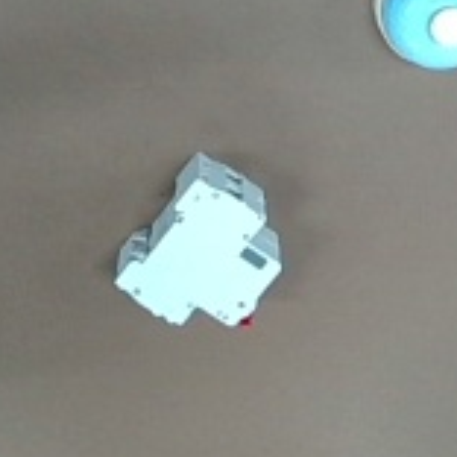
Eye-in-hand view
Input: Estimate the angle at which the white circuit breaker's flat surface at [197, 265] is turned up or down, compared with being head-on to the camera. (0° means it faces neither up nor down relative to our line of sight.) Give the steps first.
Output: Normal (right, down, forward): (0.00, 0.47, -0.88)
Result: Down by 30°.
